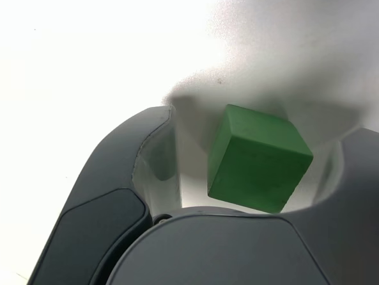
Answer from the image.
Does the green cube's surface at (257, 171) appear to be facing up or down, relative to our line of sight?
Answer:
Down
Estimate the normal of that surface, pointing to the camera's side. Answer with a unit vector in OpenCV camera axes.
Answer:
x=-0.08, y=0.48, z=-0.88
